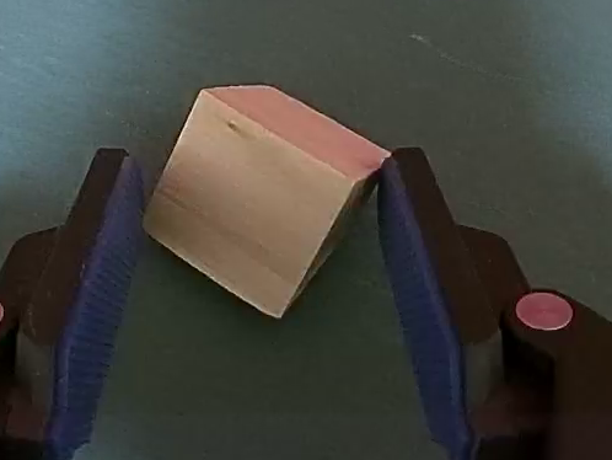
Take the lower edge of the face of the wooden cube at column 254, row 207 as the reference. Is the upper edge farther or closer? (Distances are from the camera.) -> Closer
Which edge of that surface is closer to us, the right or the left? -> Right
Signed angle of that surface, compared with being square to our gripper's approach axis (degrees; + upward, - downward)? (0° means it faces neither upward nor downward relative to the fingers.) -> 12
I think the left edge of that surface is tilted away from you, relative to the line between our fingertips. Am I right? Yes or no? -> Yes
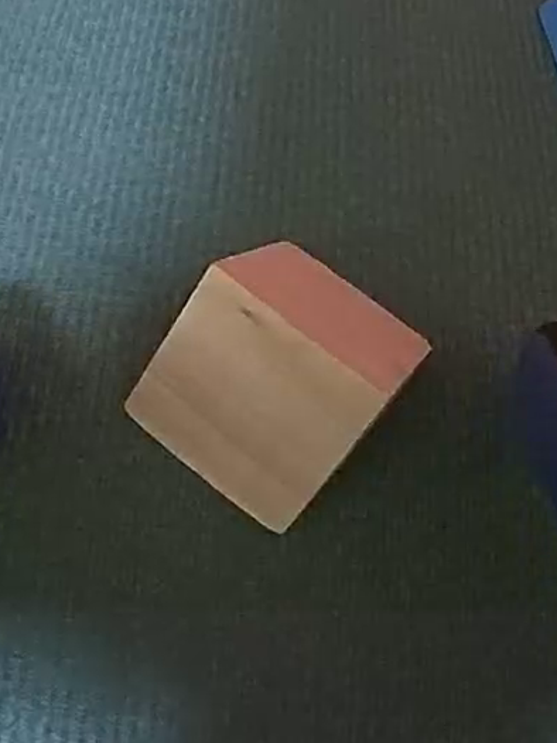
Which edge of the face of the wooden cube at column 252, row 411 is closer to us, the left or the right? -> Right
